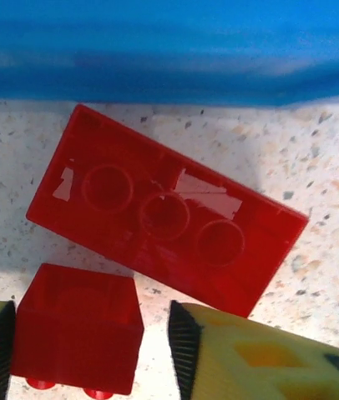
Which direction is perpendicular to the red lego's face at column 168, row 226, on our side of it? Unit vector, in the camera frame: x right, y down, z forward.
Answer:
[0.19, 0.21, -0.96]
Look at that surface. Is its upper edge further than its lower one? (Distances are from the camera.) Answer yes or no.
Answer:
No
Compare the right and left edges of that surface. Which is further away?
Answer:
Right
